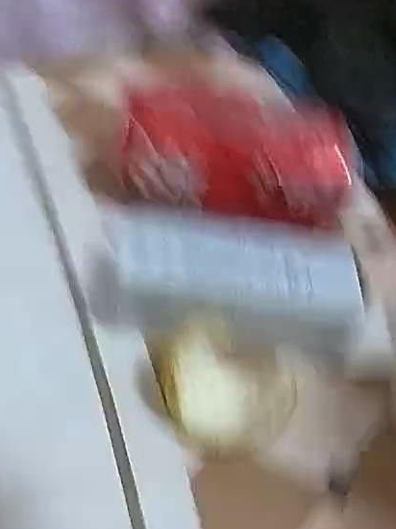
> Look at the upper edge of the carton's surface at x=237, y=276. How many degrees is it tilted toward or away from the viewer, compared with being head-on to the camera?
away by 42 deg
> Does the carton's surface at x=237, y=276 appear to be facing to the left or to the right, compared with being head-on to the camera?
right
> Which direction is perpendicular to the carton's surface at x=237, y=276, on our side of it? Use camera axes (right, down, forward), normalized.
x=0.18, y=-0.66, z=-0.73
